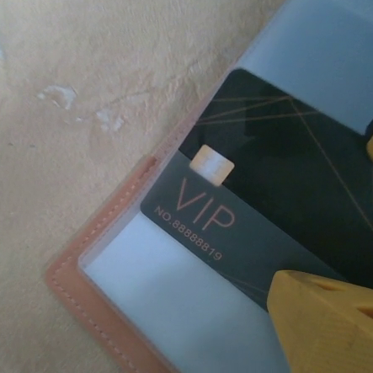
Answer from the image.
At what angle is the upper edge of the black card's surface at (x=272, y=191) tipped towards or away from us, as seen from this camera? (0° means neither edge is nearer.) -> Away by 8 deg.
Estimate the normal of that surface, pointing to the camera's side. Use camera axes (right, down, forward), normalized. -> x=0.04, y=-0.14, z=-0.99
